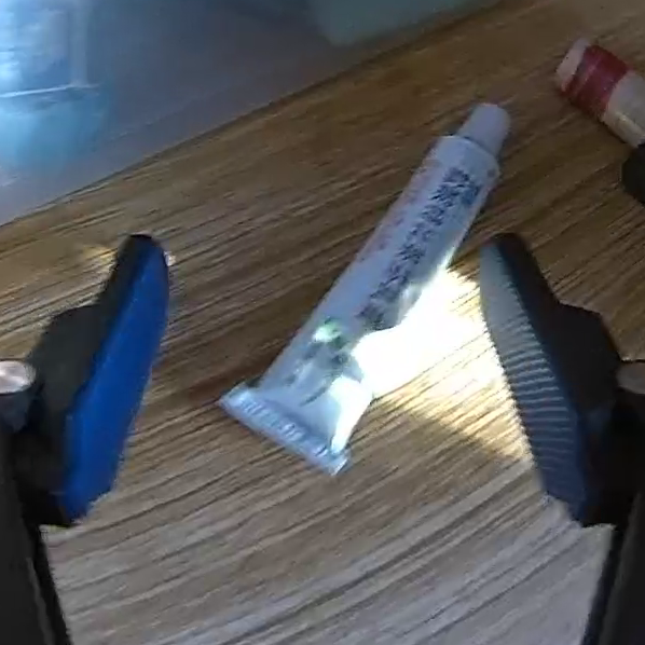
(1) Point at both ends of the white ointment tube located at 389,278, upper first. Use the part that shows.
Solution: 496,106 and 274,443
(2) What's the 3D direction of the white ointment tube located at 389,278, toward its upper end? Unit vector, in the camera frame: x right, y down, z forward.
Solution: x=0.56, y=-0.81, z=0.19
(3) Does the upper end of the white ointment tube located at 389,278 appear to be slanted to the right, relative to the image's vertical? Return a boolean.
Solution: True
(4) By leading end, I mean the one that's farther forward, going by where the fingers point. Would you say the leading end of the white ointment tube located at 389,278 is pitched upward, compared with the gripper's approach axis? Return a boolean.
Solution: True
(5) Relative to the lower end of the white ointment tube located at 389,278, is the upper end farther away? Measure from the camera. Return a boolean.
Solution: True
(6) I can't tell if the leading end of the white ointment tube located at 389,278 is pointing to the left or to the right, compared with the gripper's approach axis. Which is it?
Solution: To the right.
